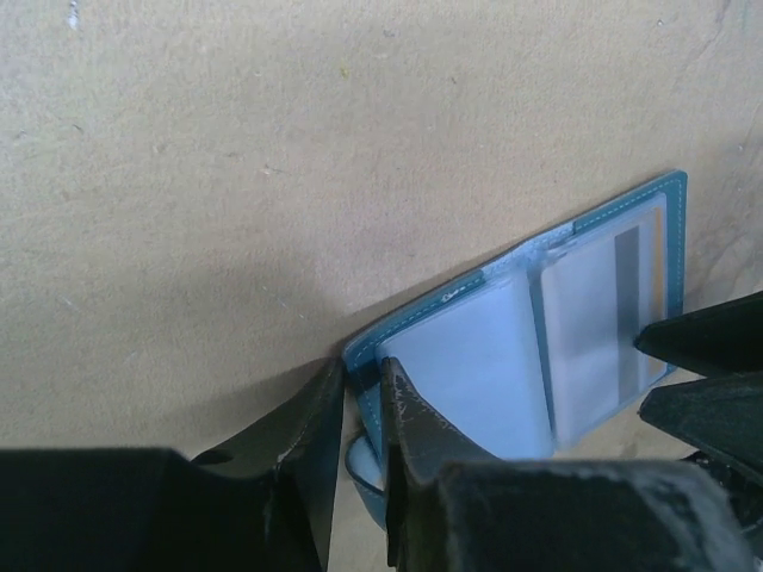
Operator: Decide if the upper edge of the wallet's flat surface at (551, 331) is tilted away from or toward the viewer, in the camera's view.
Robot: Toward the viewer
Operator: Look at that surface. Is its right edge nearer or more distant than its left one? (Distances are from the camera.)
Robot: More distant
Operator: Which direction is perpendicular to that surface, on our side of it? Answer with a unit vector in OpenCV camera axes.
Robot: (0.40, 0.27, -0.87)
